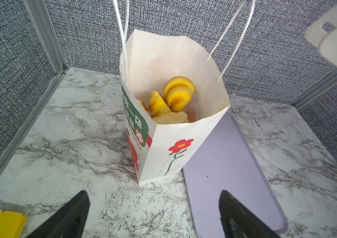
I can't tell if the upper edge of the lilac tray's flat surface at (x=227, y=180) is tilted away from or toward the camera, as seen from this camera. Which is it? Away.
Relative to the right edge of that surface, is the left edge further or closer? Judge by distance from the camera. Closer.
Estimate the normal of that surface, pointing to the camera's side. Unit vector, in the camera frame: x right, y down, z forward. [0.28, -0.58, -0.76]
